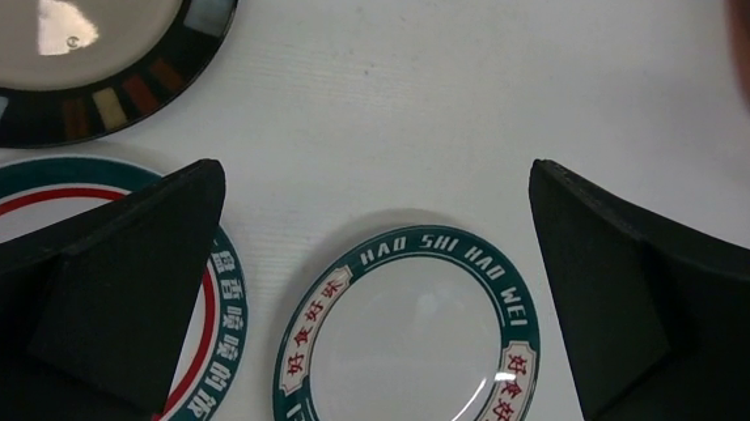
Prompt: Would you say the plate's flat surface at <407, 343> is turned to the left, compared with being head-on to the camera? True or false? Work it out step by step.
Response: Normal (right, down, forward): [0.31, 0.16, -0.94]
Result: false

